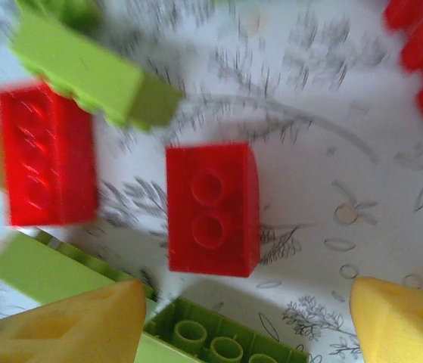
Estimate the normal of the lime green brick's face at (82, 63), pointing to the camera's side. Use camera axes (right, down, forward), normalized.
x=-0.34, y=-0.02, z=-0.94
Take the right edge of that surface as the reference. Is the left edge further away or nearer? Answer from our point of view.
further away
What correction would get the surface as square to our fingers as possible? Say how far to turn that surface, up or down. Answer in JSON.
{"turn": "down", "degrees": 27}
